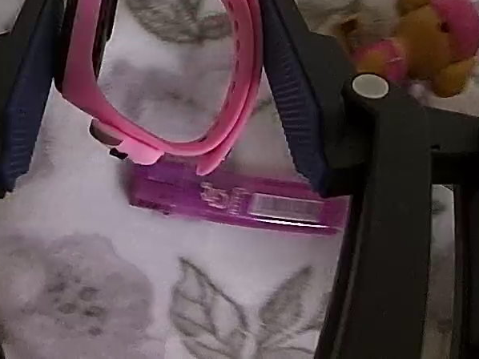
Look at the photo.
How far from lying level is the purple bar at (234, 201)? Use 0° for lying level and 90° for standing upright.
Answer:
2°
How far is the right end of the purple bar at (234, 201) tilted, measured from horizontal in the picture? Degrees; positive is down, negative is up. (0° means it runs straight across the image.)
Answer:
9
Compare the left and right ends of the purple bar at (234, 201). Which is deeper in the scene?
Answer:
right
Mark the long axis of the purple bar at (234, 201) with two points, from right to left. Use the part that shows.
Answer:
(347, 213) and (123, 177)
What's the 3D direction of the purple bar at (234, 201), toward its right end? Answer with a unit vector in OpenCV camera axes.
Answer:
(0.95, 0.19, 0.25)
